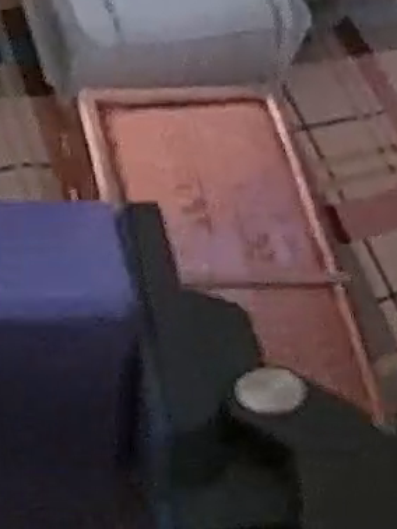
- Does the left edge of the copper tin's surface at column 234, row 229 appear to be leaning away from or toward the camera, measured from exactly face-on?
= toward
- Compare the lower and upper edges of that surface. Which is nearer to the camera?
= lower
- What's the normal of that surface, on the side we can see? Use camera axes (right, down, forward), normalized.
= x=0.29, y=-0.44, z=-0.85
